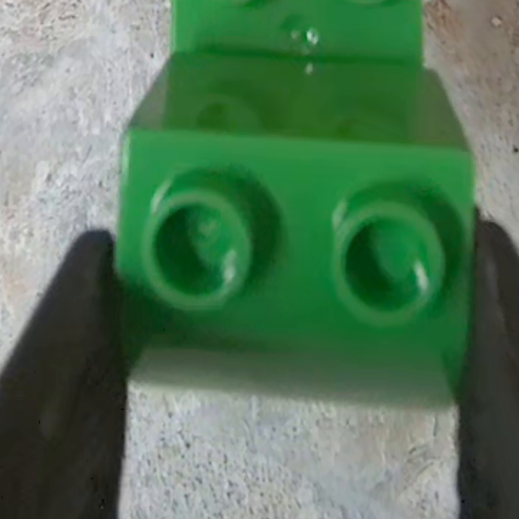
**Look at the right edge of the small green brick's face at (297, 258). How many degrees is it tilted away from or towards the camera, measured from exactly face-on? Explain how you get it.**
Normal (right, down, forward): x=-0.10, y=0.35, z=-0.93
Result: 4 deg towards

